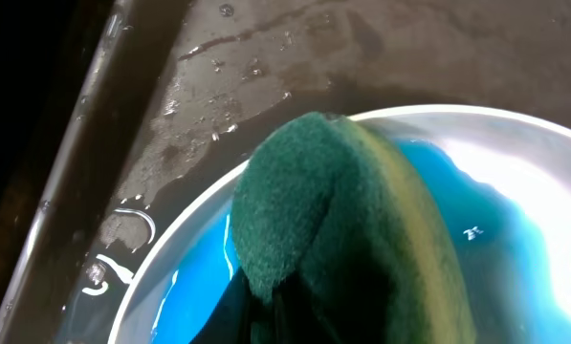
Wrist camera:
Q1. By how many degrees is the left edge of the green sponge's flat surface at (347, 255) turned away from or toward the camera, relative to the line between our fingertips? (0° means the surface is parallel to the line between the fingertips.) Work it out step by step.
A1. Normal (right, down, forward): [0.01, -0.04, -1.00]
Line between the fingertips: [1.00, 0.01, 0.06]
Result: Away from the camera by 3 degrees

